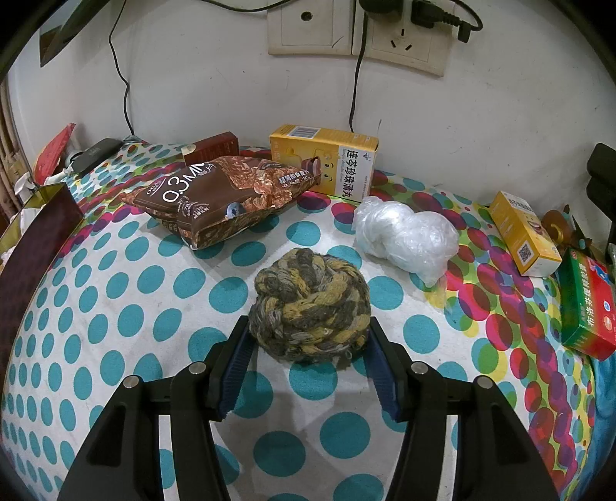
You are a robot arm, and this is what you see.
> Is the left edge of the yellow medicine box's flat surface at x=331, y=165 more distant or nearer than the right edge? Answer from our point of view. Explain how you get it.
Normal (right, down, forward): [-0.33, 0.70, -0.64]
Result: More distant
